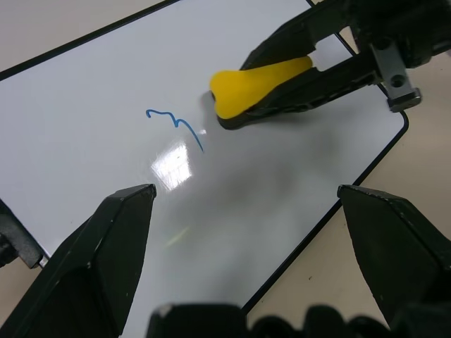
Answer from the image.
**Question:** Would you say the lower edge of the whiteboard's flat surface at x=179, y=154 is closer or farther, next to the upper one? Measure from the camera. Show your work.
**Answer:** Normal (right, down, forward): (0.28, -0.27, -0.92)
Result: Closer.

